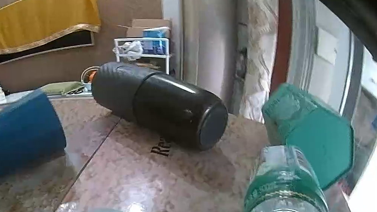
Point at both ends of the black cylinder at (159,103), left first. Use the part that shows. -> (93,78) and (222,136)
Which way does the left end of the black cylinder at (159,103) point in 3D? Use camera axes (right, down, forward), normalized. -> (-0.79, -0.37, 0.48)
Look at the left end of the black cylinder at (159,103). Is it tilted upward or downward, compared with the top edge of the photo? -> upward
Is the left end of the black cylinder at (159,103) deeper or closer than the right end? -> deeper
